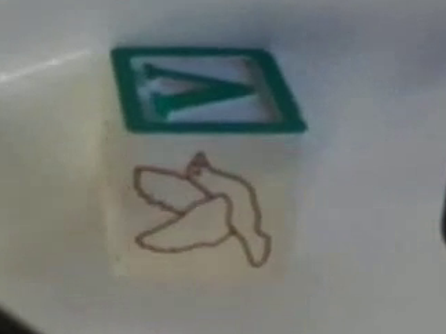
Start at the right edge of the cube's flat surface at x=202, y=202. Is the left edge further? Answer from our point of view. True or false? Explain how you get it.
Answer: Normal (right, down, forward): (0.18, 0.55, -0.82)
Result: false
